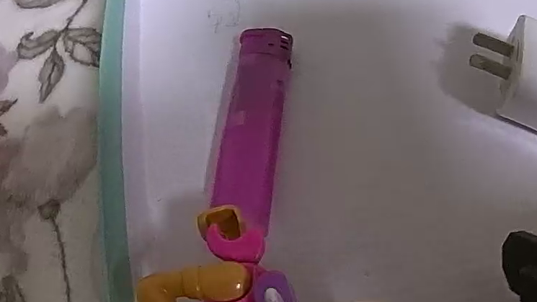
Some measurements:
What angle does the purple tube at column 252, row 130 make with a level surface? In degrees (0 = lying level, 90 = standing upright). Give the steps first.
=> Ends: upper column 268, row 28; lower column 238, row 233
Axis, lower to upper (right, down, forward): (0.11, -0.90, 0.42)
Up: (-0.09, -0.45, -0.89)
Result: 1 degree
